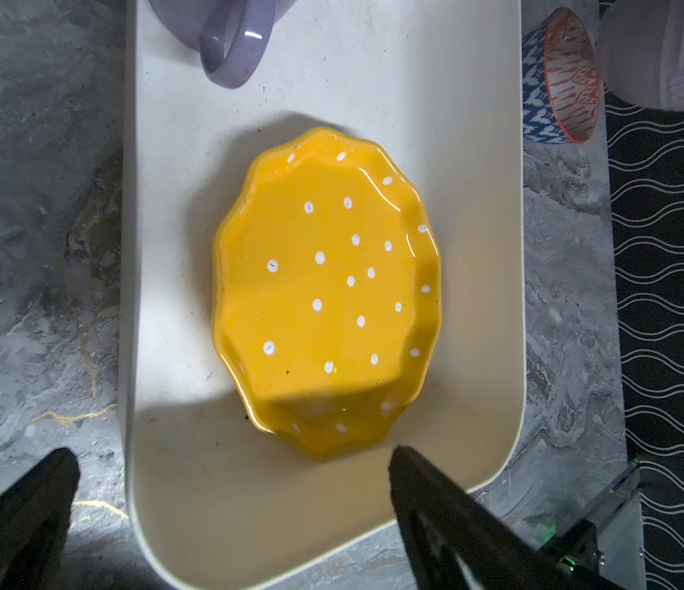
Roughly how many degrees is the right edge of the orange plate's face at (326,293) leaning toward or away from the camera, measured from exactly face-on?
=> away from the camera by 40 degrees
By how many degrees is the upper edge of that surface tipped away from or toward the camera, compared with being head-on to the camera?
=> toward the camera by 2 degrees
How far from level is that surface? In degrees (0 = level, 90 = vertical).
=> 2 degrees
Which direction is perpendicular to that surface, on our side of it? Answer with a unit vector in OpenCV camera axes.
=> (0.67, 0.02, -0.74)
